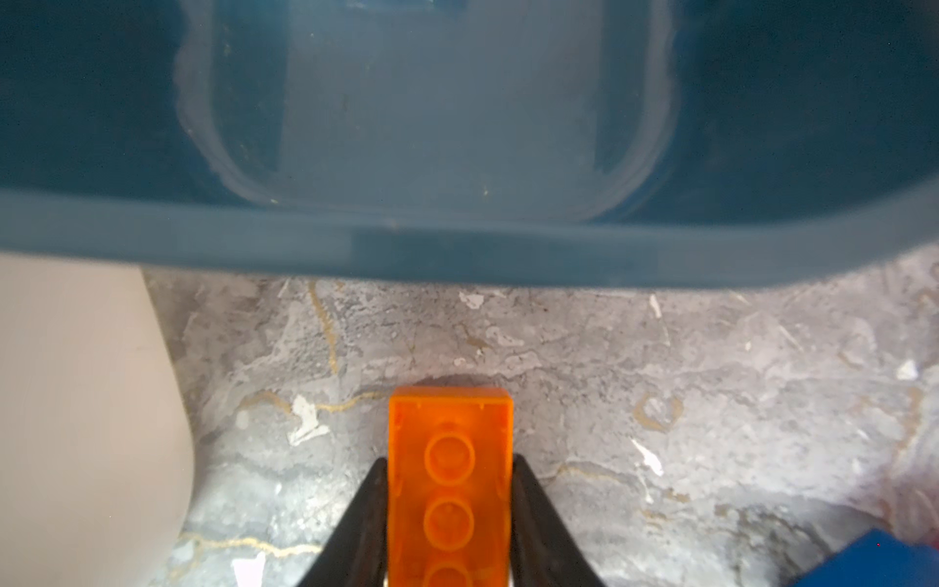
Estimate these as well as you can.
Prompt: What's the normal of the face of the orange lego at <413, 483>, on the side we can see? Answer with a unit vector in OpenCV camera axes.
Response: [0.09, -0.10, -0.99]

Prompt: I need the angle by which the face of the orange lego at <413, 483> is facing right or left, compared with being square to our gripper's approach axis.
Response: Right by 1 degree.

